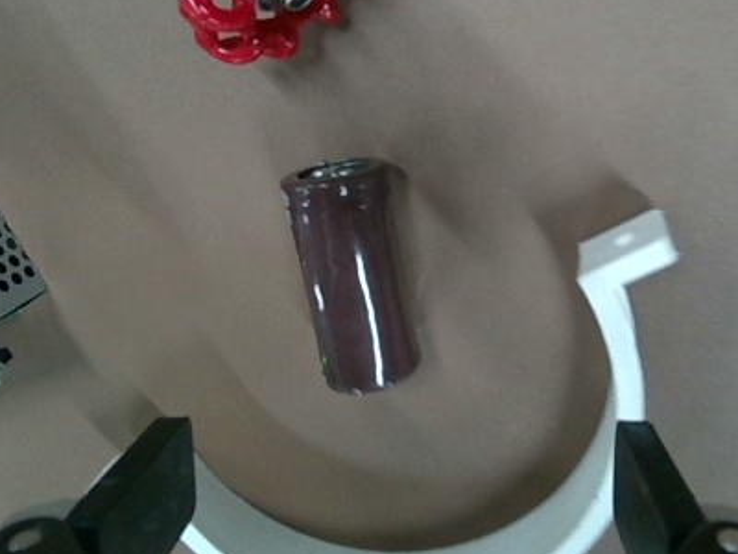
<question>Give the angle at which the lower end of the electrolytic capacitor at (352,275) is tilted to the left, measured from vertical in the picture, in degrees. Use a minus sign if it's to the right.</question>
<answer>-10</answer>
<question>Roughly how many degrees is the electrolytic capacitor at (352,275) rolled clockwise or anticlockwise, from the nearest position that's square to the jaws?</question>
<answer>anticlockwise by 7 degrees</answer>
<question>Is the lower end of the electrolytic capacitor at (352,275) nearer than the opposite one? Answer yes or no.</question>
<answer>no</answer>
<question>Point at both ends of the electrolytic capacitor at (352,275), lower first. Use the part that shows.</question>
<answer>(372,392) and (332,162)</answer>
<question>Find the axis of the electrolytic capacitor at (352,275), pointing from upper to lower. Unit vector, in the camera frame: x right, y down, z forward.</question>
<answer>x=0.16, y=0.94, z=0.30</answer>
